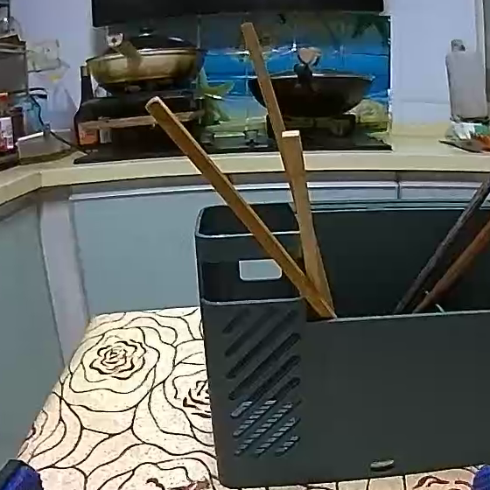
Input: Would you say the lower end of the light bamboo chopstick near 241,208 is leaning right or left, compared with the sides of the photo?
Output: Right.
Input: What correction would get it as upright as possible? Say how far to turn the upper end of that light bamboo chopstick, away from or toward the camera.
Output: Turn it away from the camera by 20 deg.
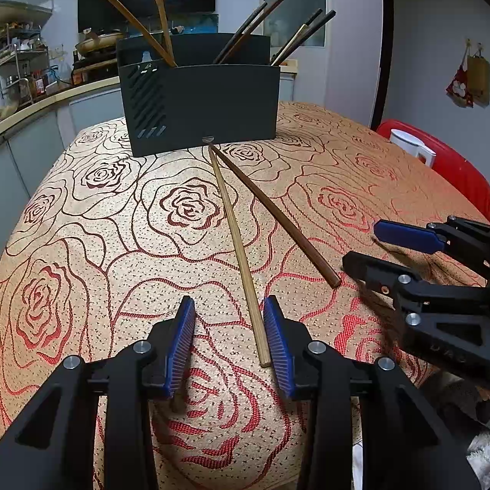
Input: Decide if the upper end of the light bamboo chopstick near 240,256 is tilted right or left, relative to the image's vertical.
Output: Left.
